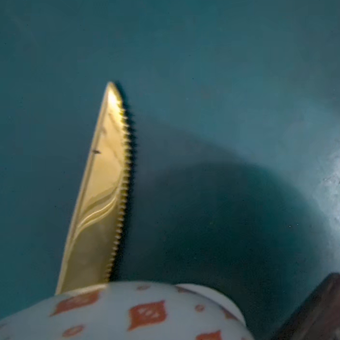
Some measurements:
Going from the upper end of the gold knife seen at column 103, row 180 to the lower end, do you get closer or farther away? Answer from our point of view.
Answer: Farther away
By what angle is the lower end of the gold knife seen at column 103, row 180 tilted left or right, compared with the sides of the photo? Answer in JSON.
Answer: {"direction": "left", "degrees": 9}
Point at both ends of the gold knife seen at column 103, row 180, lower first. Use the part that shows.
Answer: column 86, row 288 and column 119, row 83
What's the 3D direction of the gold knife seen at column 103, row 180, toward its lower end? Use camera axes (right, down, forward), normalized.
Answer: x=-0.10, y=0.84, z=0.54
